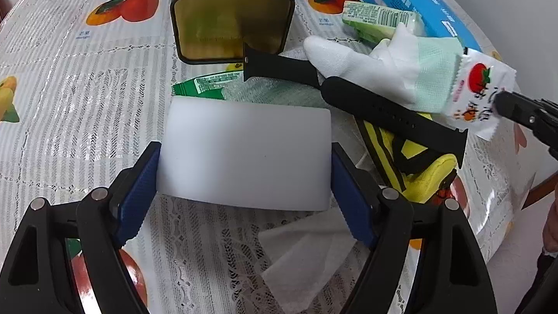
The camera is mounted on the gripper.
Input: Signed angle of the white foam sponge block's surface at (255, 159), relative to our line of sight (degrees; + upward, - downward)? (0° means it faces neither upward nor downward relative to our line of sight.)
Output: 6
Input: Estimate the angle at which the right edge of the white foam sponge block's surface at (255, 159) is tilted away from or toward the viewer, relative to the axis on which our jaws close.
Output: Away from the viewer by 3°.
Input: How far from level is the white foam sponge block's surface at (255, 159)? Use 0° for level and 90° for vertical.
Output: 13°.
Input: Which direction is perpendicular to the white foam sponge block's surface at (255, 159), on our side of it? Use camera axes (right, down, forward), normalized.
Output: [0.20, -0.12, -0.97]
